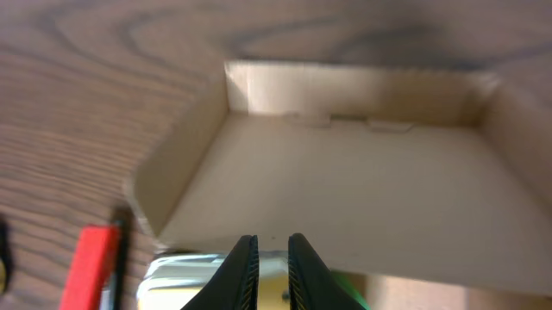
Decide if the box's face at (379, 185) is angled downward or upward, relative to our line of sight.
up
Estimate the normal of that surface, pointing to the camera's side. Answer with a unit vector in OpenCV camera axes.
(0.01, -0.79, -0.62)
